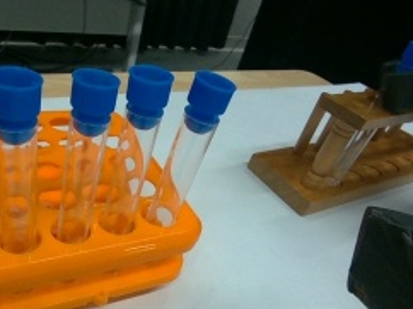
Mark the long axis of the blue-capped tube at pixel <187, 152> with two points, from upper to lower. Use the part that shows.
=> <219, 75> and <157, 225>
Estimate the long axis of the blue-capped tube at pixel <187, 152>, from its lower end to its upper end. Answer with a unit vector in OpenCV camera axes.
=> [0.34, -0.77, -0.54]
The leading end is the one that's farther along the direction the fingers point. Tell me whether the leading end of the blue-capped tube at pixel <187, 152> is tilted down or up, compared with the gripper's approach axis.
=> down
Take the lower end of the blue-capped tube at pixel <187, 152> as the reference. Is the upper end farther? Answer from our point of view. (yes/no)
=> no
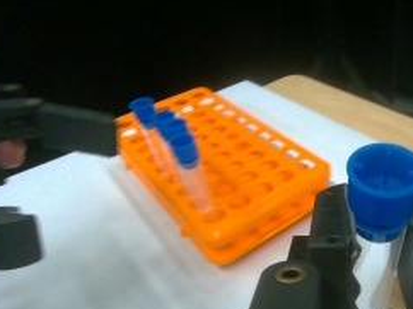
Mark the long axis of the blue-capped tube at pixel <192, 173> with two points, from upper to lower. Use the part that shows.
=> <179, 133> and <205, 211>
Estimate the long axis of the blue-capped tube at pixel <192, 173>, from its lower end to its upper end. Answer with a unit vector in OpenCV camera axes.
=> [-0.19, -0.74, -0.65]
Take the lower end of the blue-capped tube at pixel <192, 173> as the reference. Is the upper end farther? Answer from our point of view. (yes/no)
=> no
